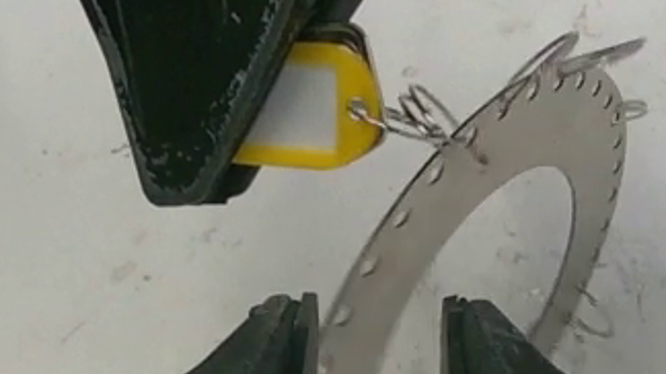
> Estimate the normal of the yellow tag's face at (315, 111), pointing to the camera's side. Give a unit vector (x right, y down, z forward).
x=-0.34, y=0.17, z=-0.92
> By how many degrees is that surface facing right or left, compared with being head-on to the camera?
21° left
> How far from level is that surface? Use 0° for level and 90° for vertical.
42°
